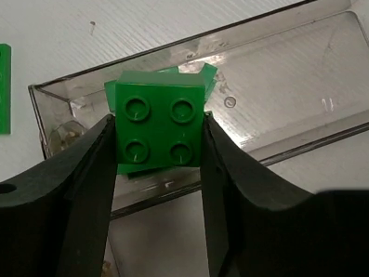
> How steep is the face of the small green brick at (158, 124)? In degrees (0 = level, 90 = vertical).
20°
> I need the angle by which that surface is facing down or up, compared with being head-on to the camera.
down by 18°
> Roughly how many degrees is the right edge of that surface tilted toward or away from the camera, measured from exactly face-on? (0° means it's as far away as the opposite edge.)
0°
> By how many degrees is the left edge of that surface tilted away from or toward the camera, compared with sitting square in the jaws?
toward the camera by 2°
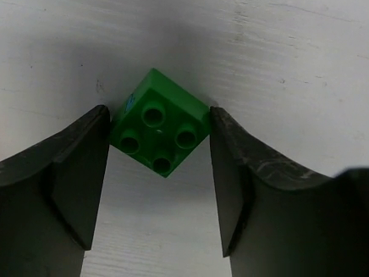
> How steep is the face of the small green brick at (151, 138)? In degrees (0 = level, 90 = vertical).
0°
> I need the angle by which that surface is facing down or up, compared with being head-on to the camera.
down by 33°
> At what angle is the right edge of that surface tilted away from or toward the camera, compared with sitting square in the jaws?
toward the camera by 1°
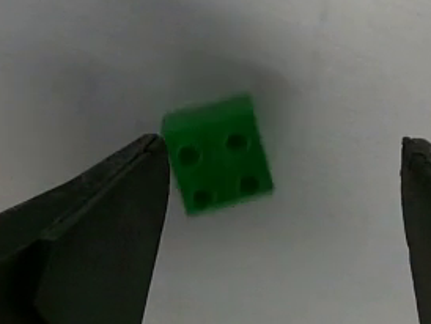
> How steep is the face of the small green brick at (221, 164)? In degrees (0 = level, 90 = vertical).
5°
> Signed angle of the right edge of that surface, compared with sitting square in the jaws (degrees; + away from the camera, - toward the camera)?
13
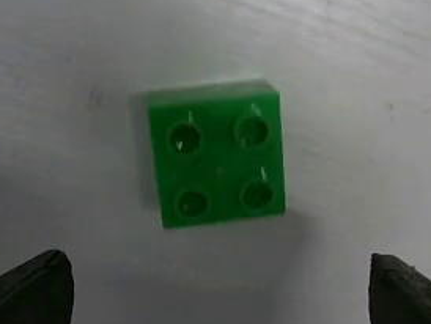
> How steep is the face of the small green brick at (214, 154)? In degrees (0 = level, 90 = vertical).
0°
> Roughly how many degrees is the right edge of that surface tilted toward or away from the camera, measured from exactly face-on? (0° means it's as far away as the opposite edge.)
away from the camera by 8°
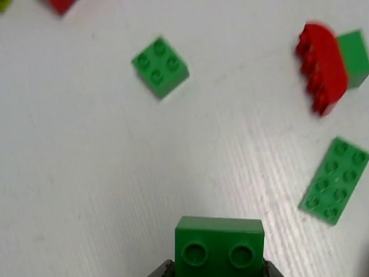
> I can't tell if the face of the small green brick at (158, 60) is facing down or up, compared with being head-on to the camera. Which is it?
up
